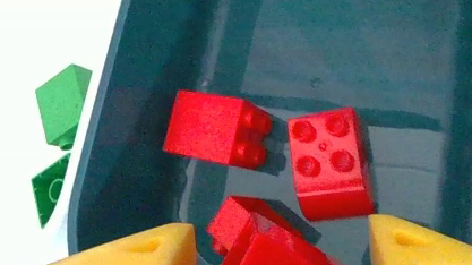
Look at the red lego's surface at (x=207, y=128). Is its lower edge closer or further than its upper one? closer
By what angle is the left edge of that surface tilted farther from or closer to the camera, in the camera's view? 30° farther
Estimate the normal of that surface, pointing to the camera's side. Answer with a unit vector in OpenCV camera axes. (-0.44, -0.16, -0.88)
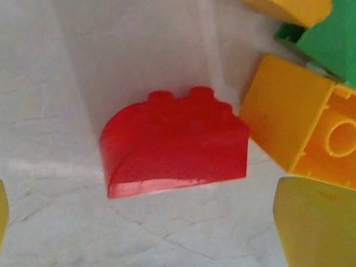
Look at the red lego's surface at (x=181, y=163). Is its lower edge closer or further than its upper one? further
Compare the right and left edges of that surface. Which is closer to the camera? left
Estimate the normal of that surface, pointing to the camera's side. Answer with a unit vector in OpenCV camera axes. (0.21, 0.49, -0.85)
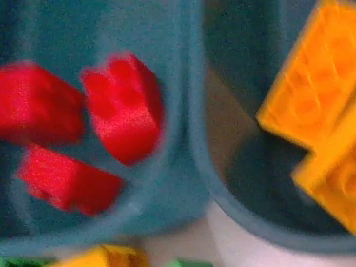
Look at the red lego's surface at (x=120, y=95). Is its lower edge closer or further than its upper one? closer
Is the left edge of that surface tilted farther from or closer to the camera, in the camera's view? farther
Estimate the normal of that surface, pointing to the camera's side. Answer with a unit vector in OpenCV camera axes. (-0.48, -0.27, -0.83)
